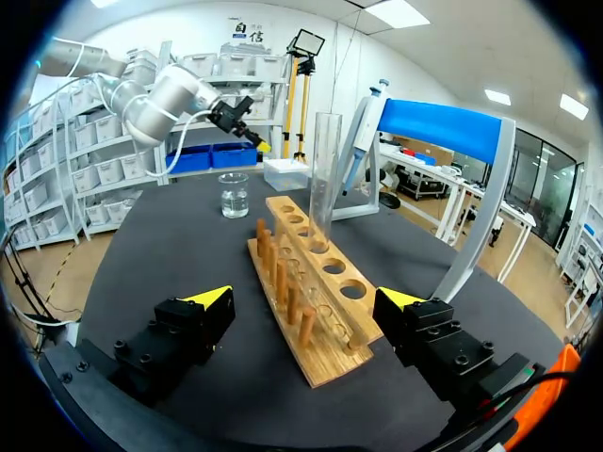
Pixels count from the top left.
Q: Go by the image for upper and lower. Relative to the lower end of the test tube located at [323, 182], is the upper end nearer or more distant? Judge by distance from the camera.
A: nearer
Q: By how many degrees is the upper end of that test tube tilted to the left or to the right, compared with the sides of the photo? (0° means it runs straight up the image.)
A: right by 5°
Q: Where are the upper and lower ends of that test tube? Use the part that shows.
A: [328, 113] and [317, 252]
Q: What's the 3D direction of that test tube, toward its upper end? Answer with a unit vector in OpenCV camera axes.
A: [0.03, -0.84, -0.54]
